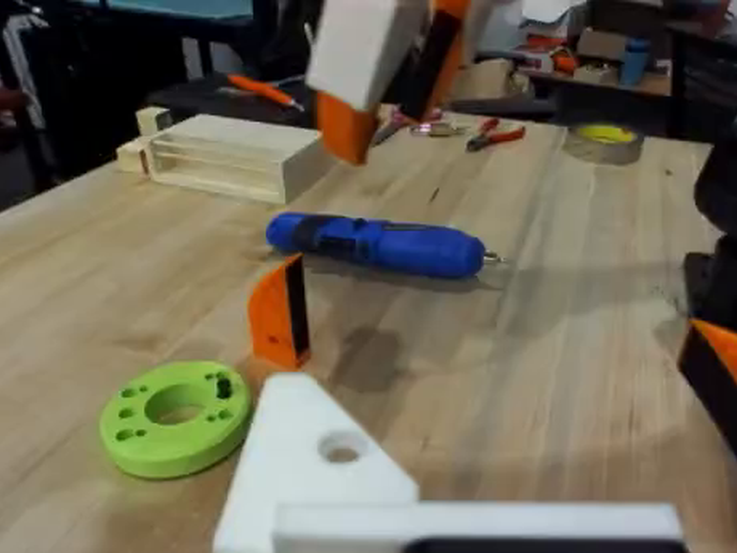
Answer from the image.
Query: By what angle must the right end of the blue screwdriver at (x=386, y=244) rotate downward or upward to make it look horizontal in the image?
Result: Turn it 8 degrees upward
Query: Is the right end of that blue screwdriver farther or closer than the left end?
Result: Closer
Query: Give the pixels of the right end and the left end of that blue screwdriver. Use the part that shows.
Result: (x=502, y=261) and (x=266, y=227)
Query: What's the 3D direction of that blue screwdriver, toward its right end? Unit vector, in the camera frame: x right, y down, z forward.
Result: (0.93, 0.15, -0.34)
